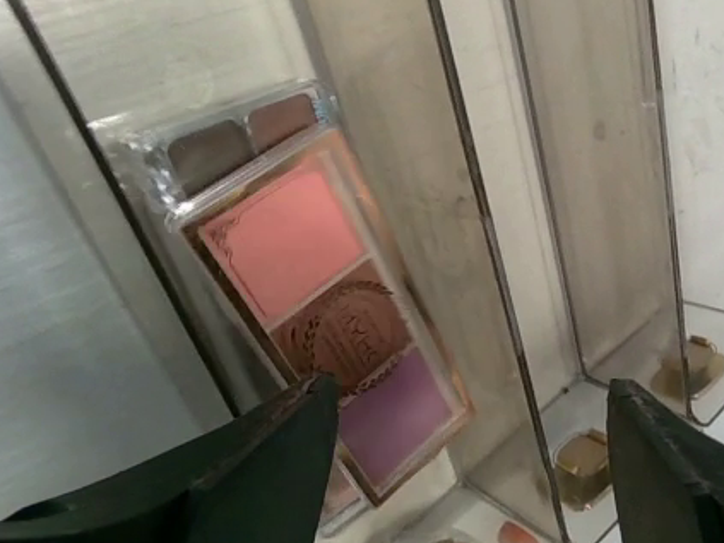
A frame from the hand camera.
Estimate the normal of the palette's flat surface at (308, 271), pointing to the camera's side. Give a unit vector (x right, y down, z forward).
x=0.54, y=0.17, z=-0.82

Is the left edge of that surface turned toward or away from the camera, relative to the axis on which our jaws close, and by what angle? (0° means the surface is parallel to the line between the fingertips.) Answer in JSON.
{"direction": "toward", "degrees": 44}

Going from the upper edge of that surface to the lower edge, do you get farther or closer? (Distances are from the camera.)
Farther.

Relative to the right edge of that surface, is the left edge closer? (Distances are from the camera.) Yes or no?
Yes.

